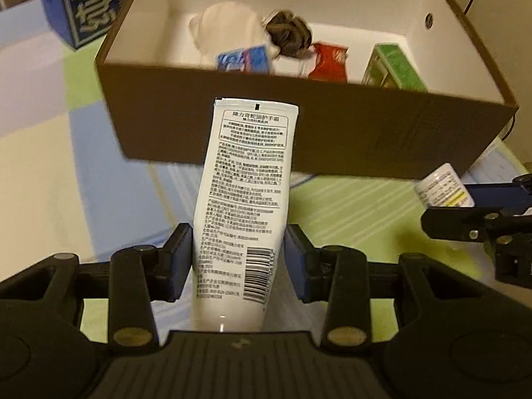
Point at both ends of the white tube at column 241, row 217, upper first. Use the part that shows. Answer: column 258, row 99 and column 223, row 334
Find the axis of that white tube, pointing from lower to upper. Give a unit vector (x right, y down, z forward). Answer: x=0.11, y=-0.93, z=0.35
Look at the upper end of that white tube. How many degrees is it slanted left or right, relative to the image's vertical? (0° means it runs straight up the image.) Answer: right by 8°
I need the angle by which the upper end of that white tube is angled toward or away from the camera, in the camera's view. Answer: away by 19°
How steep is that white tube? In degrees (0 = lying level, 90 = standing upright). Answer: 8°
